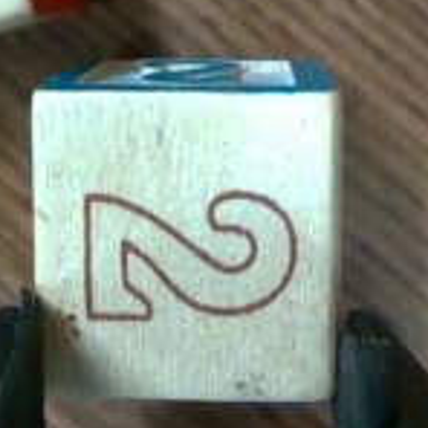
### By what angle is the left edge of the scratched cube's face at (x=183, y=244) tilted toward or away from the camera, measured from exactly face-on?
6 deg away

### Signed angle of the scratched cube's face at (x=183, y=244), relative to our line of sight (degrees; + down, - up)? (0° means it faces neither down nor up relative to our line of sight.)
18

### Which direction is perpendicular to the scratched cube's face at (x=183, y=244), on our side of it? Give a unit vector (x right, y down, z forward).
x=-0.06, y=0.28, z=-0.96

